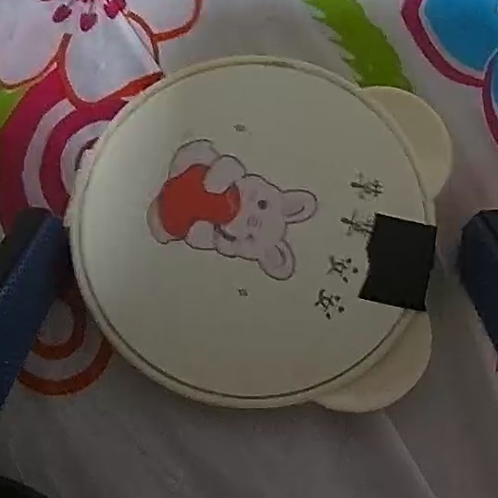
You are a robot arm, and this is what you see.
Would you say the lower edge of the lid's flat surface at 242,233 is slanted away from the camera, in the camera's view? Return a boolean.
false
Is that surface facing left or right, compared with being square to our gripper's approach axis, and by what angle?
left by 2 deg
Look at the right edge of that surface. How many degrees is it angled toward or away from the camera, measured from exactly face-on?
toward the camera by 3 deg
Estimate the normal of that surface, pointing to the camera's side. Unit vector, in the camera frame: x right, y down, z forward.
x=-0.04, y=-0.14, z=-0.99
